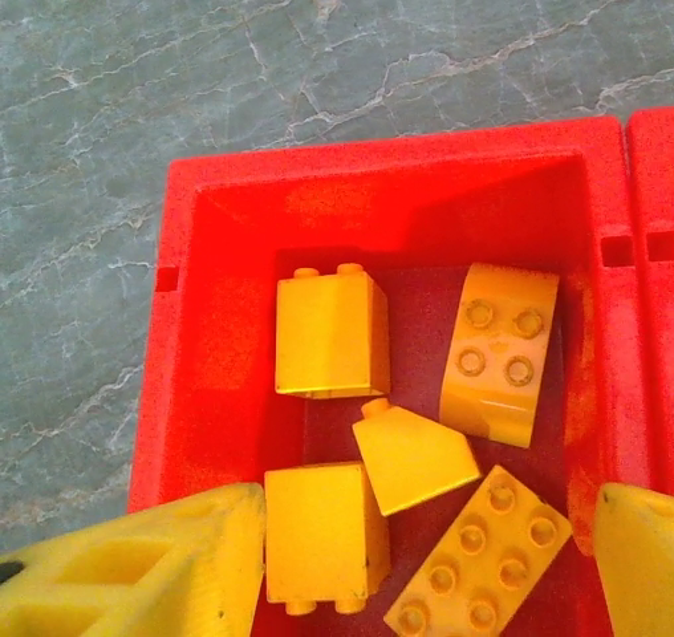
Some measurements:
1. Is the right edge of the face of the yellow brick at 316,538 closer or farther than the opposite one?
Closer
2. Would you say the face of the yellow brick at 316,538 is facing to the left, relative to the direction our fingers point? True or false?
True
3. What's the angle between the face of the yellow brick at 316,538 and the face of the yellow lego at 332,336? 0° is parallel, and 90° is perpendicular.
5°
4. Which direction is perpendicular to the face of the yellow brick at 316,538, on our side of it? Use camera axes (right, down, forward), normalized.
x=-0.29, y=-0.19, z=-0.94
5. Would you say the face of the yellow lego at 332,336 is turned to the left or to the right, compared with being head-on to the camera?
Left
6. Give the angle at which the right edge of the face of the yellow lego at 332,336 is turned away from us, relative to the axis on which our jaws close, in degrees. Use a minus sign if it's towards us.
-4
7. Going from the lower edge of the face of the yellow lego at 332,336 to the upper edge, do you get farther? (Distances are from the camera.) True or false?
True
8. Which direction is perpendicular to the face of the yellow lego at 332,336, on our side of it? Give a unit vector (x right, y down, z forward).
x=-0.24, y=-0.25, z=-0.94
